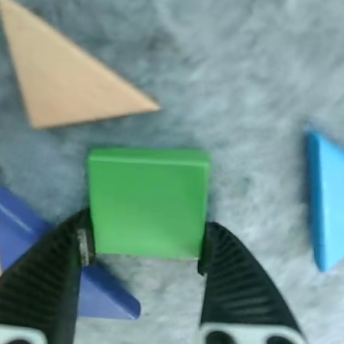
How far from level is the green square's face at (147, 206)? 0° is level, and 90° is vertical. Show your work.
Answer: Normal (right, down, forward): (-0.02, 0.47, -0.88)
Up: (0.07, 0.46, -0.88)
Result: 5°.
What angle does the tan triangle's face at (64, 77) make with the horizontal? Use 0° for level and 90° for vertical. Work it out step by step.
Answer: Normal (right, down, forward): (0.09, 0.41, -0.91)
Up: (0.07, 0.46, -0.88)
Result: 3°.
